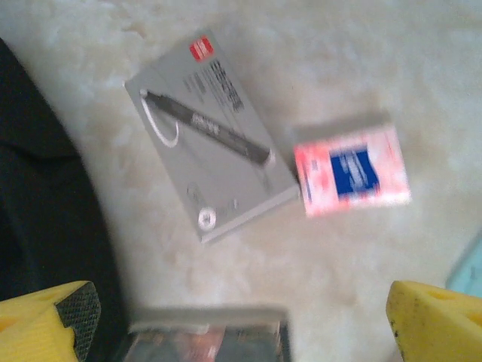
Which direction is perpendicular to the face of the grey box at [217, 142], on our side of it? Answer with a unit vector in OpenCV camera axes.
x=-0.20, y=-0.05, z=-0.98
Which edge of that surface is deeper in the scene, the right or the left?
the left edge
